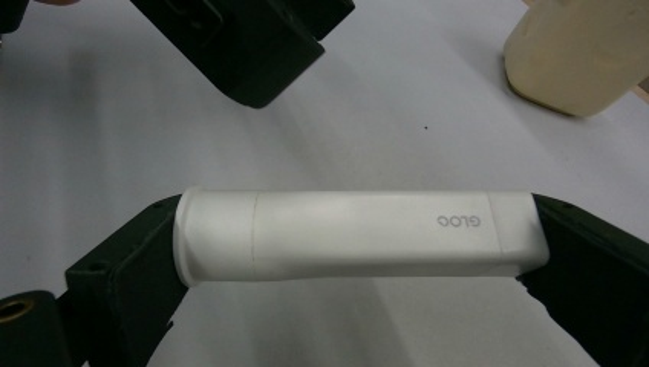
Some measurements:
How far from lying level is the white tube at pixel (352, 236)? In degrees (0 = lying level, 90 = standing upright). 14 degrees
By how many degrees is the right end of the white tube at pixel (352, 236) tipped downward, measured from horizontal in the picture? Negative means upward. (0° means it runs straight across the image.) -1
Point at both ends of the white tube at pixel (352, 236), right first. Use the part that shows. (545, 232) and (174, 239)
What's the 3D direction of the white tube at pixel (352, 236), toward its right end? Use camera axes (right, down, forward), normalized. (1.00, -0.01, 0.01)
